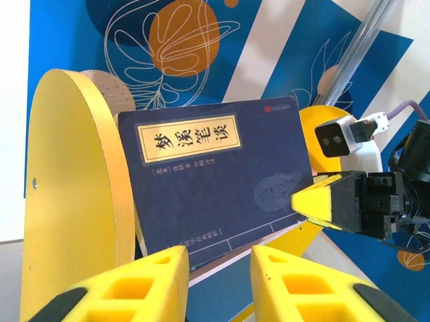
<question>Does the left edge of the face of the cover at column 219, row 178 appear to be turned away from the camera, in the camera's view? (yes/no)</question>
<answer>No.</answer>
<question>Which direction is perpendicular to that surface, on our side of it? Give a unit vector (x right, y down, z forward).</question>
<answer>[0.43, -0.13, -0.89]</answer>
